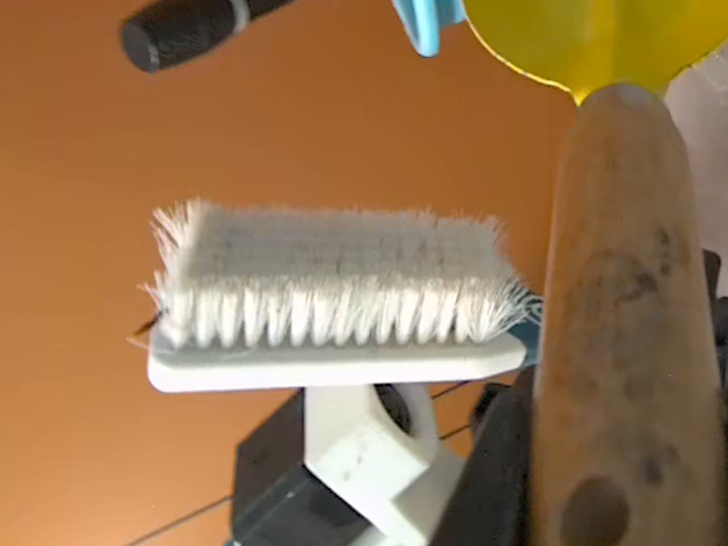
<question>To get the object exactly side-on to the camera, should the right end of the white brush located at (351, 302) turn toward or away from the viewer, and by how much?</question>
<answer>Turn it toward the viewer by 5 degrees.</answer>
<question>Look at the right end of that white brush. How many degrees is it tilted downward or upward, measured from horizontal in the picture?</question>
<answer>Down by 2 degrees.</answer>
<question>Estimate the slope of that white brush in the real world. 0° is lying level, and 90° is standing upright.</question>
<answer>64 degrees.</answer>
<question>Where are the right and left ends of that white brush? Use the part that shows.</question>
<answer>(537, 307) and (137, 295)</answer>
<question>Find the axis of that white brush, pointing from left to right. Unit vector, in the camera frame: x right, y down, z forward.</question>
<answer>[0.99, 0.09, 0.09]</answer>
